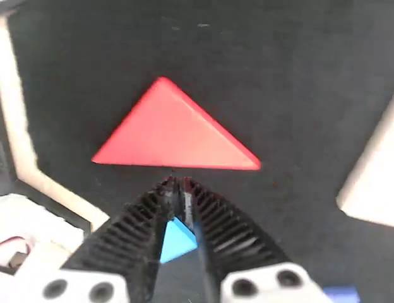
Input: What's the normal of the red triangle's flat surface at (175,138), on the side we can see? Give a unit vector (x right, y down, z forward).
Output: [-0.16, 0.55, -0.82]
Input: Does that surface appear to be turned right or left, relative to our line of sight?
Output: Left.
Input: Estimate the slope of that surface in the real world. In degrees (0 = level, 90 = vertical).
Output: 2 deg.
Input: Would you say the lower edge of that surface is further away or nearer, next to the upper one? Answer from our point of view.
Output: Further away.
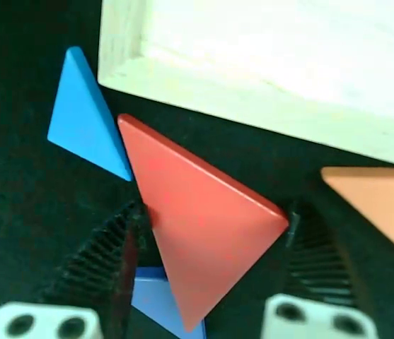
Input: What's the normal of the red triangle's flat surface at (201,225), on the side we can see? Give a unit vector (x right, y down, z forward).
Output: [-0.28, 0.47, -0.84]
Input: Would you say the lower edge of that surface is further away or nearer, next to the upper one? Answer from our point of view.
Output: Further away.
